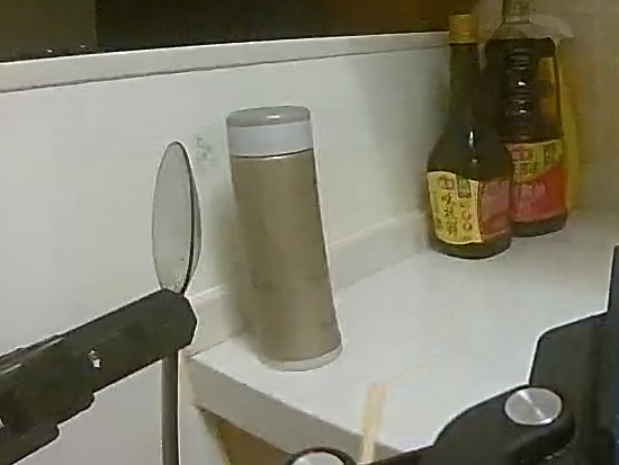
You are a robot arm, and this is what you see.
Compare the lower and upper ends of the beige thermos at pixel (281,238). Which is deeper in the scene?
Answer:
The lower end.
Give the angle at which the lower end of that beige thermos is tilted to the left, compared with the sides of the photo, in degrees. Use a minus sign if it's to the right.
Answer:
-7
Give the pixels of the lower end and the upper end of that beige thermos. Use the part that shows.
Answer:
(301,369) and (271,106)
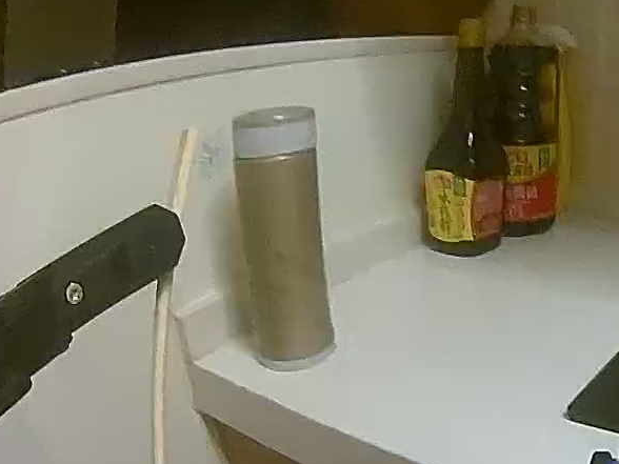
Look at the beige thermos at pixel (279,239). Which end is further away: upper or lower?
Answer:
The lower end.
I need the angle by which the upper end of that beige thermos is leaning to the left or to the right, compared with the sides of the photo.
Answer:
To the left by 5°.
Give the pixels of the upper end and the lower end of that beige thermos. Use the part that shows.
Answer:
(272,108) and (297,369)
